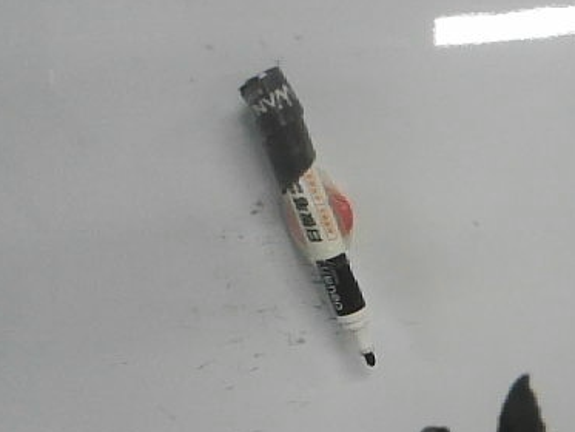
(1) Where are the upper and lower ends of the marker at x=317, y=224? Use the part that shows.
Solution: x=259, y=71 and x=370, y=366
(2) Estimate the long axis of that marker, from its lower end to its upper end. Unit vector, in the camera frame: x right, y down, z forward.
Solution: x=-0.34, y=-0.92, z=-0.21
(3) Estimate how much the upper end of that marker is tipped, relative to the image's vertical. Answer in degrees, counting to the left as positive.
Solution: 21
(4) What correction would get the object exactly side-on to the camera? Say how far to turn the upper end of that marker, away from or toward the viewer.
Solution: Turn it away from the viewer by 14 deg
